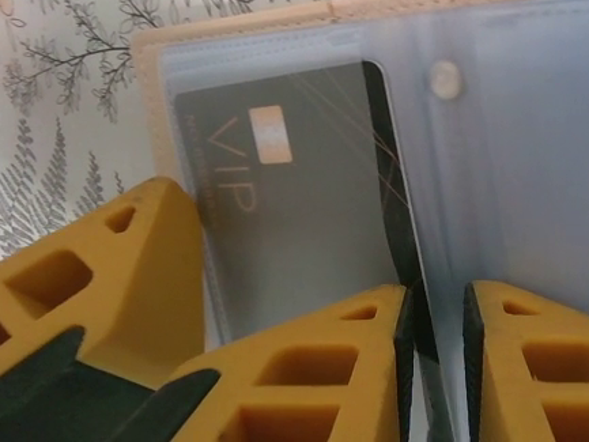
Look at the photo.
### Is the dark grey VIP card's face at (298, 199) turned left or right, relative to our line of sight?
left

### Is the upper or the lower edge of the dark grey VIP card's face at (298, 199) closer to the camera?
upper

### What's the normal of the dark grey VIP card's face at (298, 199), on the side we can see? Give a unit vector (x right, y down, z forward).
[-0.62, 0.37, -0.69]

